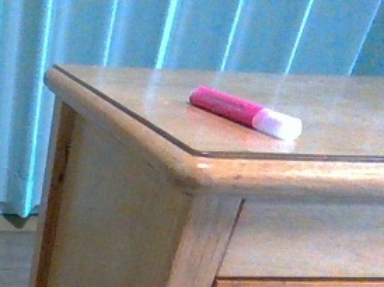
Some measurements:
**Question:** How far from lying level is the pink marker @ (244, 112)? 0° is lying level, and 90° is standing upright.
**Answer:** 0°

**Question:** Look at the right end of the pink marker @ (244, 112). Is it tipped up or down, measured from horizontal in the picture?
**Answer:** Down

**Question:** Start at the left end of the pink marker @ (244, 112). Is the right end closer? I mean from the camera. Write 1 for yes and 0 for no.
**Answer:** 1

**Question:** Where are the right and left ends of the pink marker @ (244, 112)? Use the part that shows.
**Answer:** (300, 133) and (191, 92)

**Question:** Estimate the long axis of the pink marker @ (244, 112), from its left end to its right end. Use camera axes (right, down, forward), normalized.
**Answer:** [0.49, 0.29, -0.82]

